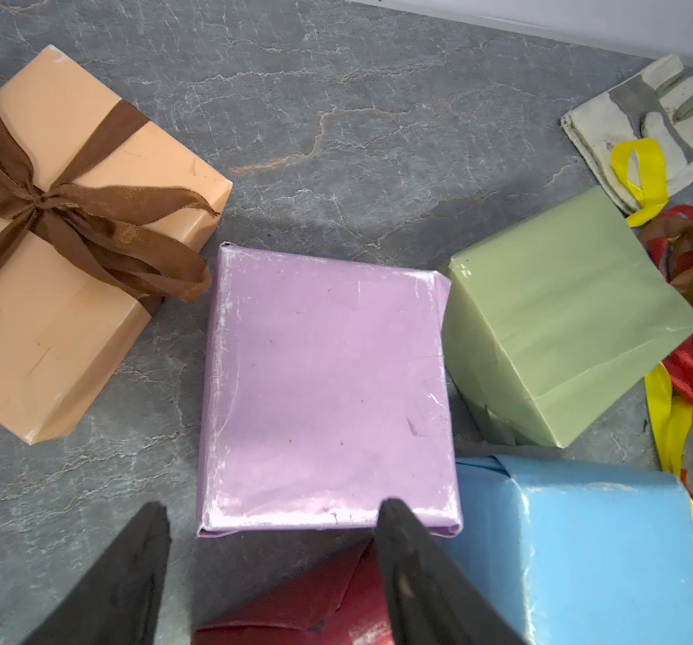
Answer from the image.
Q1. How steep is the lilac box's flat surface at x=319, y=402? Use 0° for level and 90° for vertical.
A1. 4 degrees

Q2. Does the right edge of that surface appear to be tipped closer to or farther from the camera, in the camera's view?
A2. farther

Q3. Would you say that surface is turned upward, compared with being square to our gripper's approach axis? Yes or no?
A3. yes

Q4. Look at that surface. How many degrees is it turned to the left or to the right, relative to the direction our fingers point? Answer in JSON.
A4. {"direction": "right", "degrees": 14}

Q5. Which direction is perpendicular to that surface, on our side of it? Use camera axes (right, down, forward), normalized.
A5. (0.38, -0.28, -0.88)

